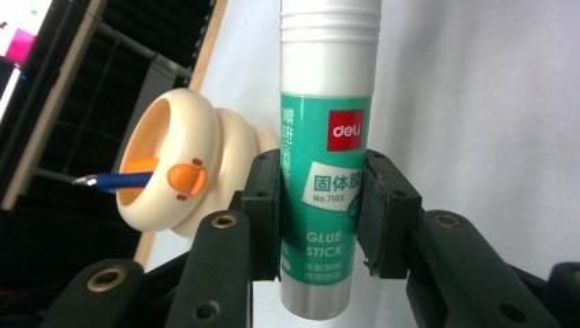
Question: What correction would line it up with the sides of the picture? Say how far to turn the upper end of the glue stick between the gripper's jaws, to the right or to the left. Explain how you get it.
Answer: Ends: upper (332, 0); lower (313, 318)
Result: turn it left by 3°

